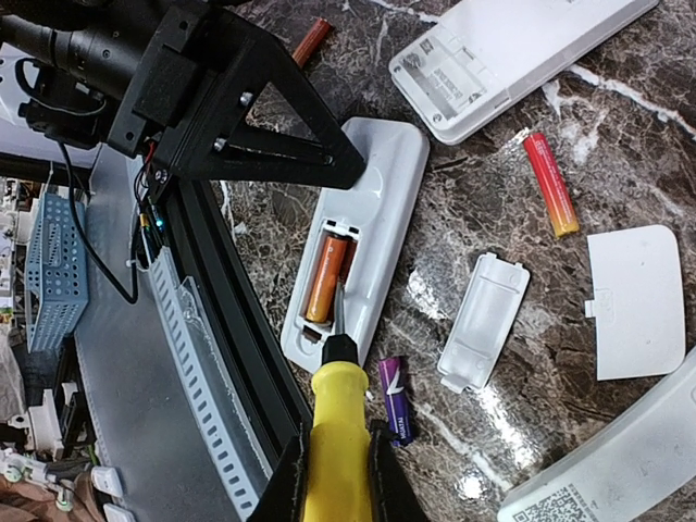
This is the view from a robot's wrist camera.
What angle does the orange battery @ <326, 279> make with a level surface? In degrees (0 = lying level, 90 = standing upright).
0°
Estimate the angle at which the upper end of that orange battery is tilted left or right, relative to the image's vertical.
right by 14°
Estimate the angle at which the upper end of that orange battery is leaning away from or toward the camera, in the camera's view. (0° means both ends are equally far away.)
toward by 10°
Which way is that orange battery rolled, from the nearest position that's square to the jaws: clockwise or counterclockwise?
clockwise
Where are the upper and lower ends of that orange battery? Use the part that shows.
<337, 235> and <315, 322>
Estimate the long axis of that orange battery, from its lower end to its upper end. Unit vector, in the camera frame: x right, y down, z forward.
(0.25, -0.96, -0.10)
